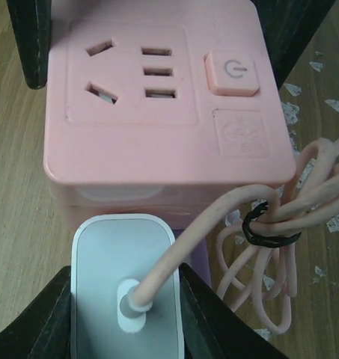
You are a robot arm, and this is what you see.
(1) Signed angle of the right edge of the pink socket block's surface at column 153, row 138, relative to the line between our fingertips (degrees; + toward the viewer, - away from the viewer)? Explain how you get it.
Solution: Normal (right, down, forward): [0.24, -0.32, -0.92]
Line between the fingertips: [0.99, -0.01, 0.15]
Result: -6
